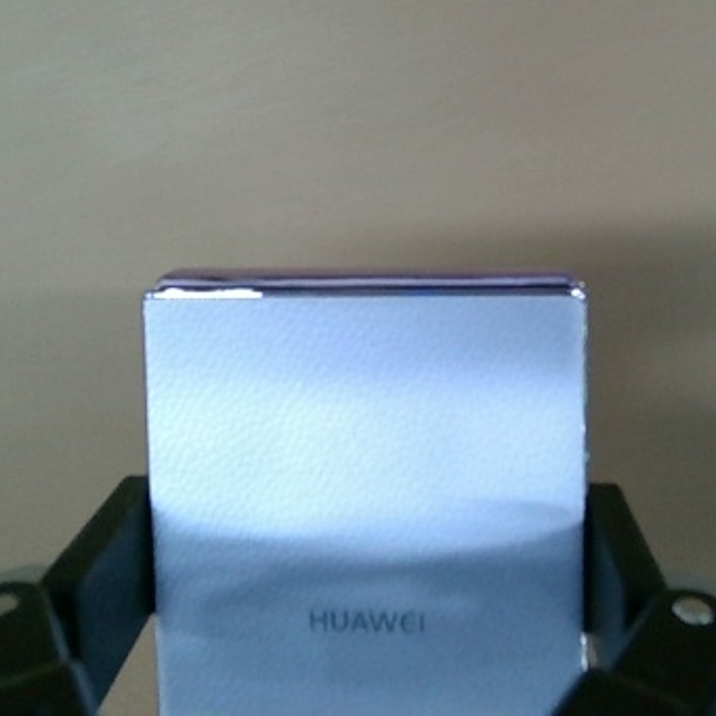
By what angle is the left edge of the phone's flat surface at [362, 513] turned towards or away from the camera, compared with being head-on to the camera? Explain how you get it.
Normal (right, down, forward): (-0.11, 0.21, -0.97)
Result: 6° away from the camera

